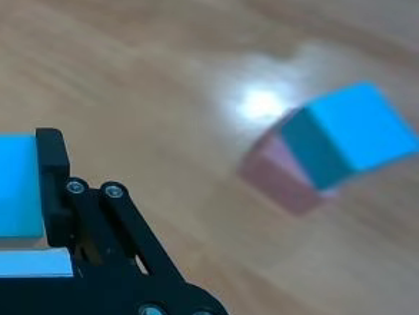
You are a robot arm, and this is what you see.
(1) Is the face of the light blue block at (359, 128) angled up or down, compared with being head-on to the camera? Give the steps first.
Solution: Normal (right, down, forward): x=0.33, y=-0.32, z=-0.89
Result: up
